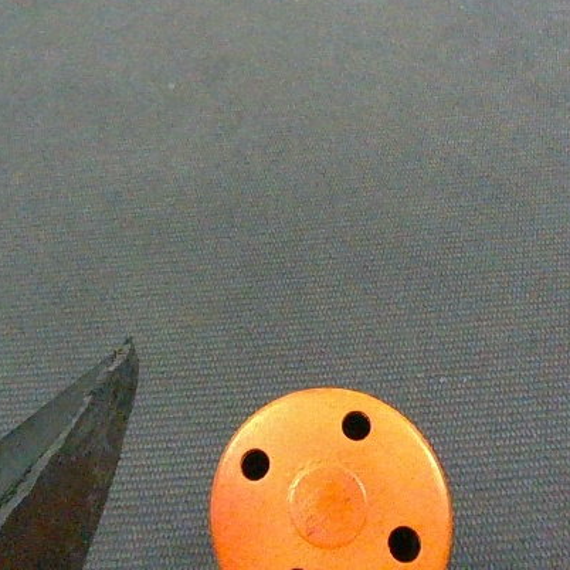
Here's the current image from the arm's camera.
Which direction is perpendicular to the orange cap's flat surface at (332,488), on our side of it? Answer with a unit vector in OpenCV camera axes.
(-0.08, -0.49, -0.87)
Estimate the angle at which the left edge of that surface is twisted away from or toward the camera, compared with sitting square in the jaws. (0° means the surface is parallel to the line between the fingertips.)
Away by 3°.
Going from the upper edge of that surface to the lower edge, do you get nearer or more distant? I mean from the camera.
Nearer.
